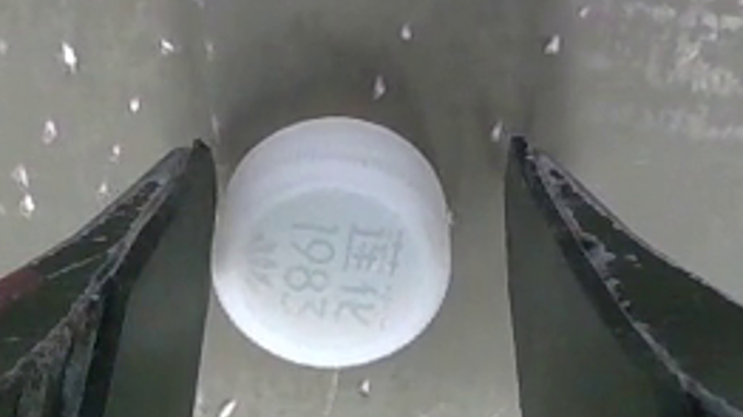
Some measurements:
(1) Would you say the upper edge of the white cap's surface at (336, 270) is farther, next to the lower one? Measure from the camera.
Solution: no
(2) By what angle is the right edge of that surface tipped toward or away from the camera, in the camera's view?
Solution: toward by 1°
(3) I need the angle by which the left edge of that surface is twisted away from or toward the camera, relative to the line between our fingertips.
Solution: toward by 1°
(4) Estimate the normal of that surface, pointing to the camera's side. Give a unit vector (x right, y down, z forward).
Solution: [0.01, 0.36, -0.93]
